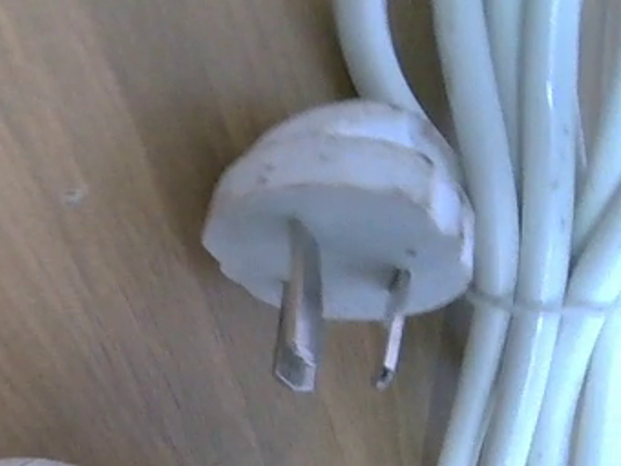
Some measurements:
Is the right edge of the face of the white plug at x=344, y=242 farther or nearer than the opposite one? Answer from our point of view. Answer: nearer
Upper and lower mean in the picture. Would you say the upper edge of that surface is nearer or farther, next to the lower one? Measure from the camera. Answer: nearer
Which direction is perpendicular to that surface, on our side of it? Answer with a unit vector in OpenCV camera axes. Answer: [-0.12, 0.80, -0.59]
